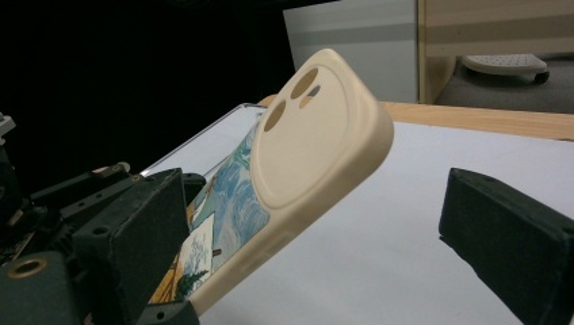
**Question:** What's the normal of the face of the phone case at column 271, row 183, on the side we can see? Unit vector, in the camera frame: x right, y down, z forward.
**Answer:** [-0.75, -0.44, -0.50]

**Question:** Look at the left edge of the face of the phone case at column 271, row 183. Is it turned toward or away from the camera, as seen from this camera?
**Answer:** Away.

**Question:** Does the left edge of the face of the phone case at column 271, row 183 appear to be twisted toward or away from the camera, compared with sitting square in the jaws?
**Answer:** Away.

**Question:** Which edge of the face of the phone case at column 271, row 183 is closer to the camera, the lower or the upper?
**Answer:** Lower.

